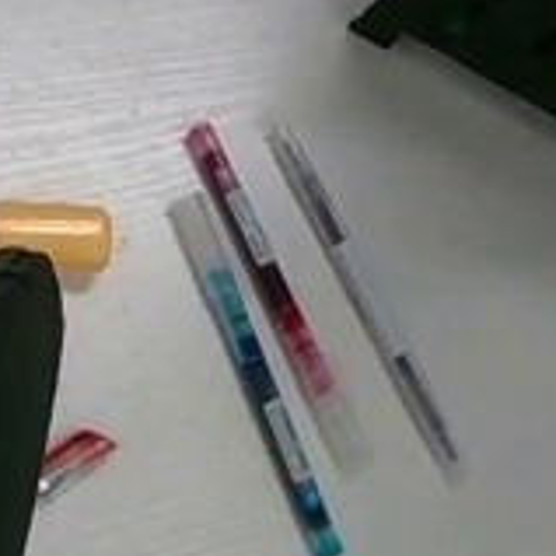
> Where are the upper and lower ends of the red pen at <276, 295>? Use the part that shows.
<197, 124> and <357, 468>
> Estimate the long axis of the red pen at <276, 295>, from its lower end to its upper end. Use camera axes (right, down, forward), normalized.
[-0.43, -0.90, 0.03]
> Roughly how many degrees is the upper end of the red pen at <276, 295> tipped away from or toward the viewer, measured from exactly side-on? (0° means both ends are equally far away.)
away by 1 degree
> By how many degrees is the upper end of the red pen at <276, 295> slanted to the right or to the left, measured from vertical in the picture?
left by 25 degrees
